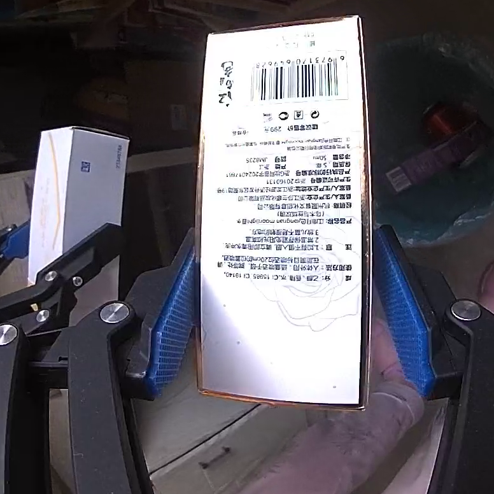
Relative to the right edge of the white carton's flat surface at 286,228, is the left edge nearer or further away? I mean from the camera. further away
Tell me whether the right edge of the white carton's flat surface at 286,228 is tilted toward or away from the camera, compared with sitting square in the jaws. toward
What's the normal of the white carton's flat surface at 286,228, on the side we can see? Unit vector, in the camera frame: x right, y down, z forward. [-0.35, 0.04, -0.94]
